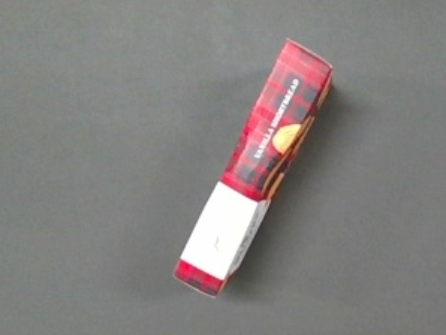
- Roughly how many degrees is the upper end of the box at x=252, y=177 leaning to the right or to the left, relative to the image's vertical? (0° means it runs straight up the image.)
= To the right by 25°.
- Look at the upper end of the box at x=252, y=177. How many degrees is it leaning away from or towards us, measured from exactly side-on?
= Towards us by 5°.
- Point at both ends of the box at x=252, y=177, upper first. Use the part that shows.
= x=311, y=53 and x=199, y=290
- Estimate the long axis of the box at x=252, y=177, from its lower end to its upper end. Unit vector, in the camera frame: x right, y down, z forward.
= [0.44, -0.90, -0.09]
